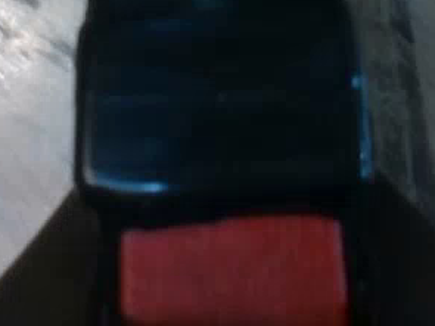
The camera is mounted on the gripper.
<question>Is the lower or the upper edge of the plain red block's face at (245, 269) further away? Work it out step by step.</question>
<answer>Normal (right, down, forward): (0.01, 0.16, -0.99)
Result: the lower edge</answer>
